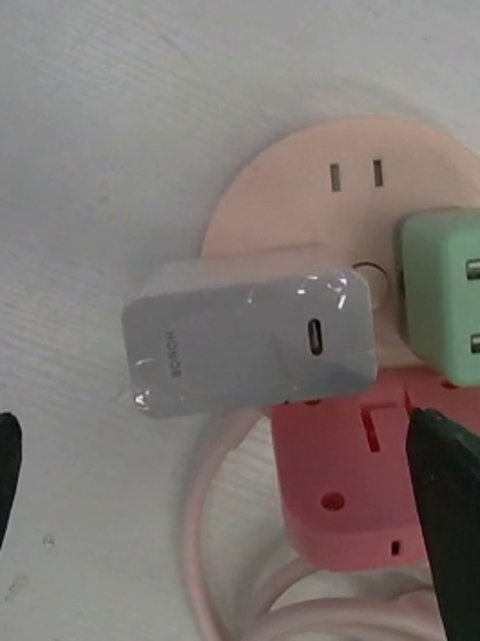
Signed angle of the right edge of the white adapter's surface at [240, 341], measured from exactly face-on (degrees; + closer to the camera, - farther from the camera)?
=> 0
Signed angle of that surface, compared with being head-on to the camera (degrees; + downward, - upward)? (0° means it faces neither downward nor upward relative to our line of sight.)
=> 16
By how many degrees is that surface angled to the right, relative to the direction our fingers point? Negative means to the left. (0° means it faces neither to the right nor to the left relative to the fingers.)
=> 0
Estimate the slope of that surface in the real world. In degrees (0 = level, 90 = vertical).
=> 3 degrees
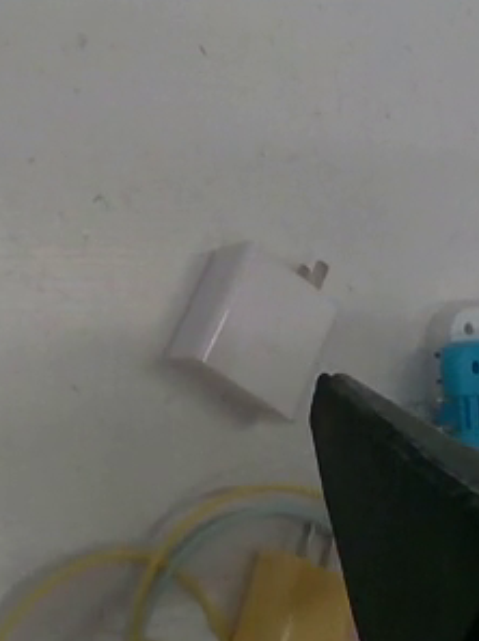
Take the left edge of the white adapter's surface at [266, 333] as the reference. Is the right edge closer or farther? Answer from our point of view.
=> farther
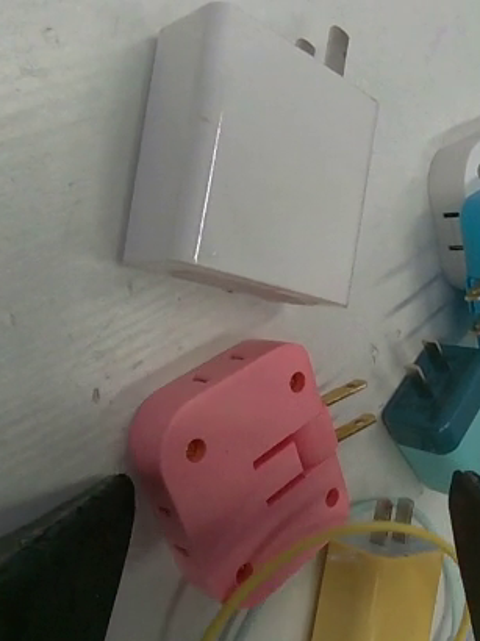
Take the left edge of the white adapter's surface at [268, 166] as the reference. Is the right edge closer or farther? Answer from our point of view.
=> farther
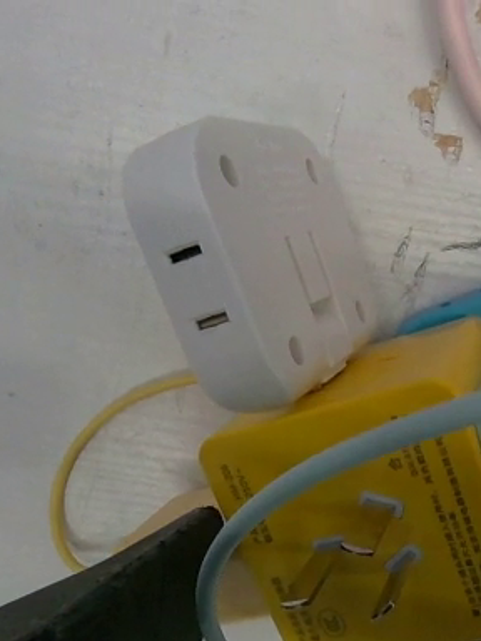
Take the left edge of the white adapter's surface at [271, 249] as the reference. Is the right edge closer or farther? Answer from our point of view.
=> farther
